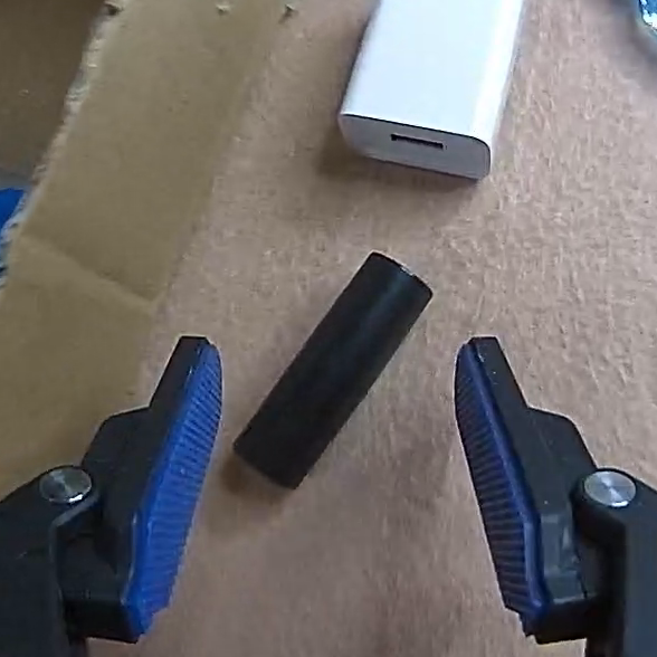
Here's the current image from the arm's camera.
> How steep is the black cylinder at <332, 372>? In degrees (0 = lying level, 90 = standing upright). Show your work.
Ends: lower <258, 476>; upper <403, 266>
Axis, upper to lower (right, down, forward): (-0.56, 0.83, -0.04)
Up: (-0.22, -0.20, -0.96)
Result: 1 degree
